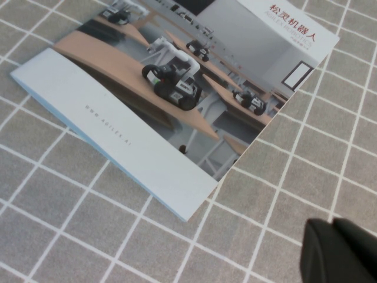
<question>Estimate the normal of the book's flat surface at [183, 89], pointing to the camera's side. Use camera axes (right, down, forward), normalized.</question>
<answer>[0.18, -0.45, -0.87]</answer>
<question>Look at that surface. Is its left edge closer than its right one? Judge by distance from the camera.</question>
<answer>Yes.</answer>
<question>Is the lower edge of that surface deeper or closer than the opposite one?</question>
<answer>Closer.</answer>
